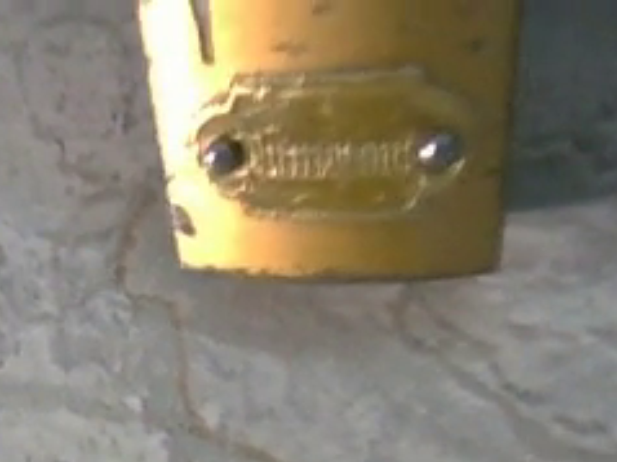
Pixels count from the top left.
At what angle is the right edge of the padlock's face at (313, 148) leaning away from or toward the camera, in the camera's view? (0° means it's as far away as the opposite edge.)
toward by 8°
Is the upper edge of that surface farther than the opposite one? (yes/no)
no
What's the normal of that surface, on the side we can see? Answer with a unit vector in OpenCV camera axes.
[-0.13, 0.39, -0.91]
